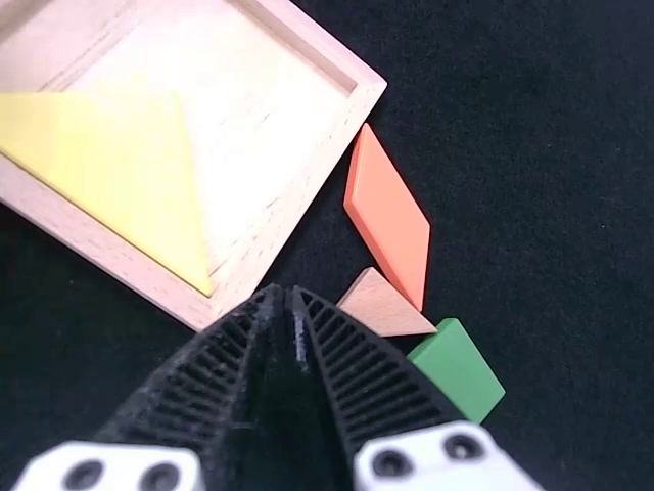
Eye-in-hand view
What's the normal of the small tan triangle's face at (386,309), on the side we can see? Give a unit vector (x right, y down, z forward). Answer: (0.34, -0.21, -0.92)
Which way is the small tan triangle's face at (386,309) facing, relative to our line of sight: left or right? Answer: right
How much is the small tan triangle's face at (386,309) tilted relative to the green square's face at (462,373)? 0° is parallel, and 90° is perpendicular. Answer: 2 degrees
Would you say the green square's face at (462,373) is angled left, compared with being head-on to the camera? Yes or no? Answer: no
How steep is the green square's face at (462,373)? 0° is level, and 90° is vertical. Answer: 1 degree
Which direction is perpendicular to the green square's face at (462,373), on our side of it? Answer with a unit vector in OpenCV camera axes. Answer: (0.37, -0.20, -0.91)
